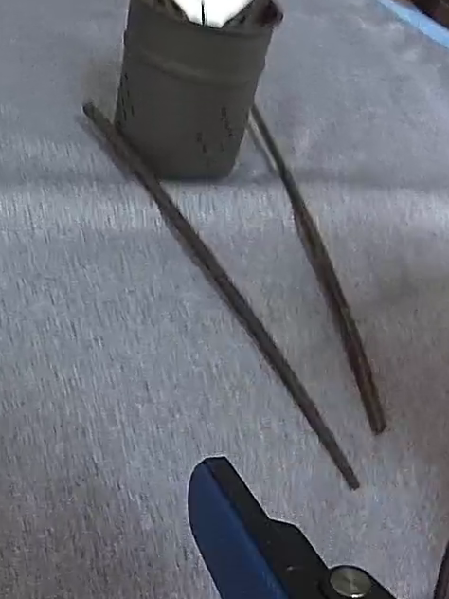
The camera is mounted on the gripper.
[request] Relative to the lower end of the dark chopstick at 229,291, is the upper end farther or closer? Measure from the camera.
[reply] farther
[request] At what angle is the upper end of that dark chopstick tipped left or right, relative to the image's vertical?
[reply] left by 35°
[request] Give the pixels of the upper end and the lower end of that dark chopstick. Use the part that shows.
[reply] 83,105 and 356,490
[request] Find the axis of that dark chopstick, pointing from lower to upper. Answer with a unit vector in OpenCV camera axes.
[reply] (-0.55, -0.76, 0.35)
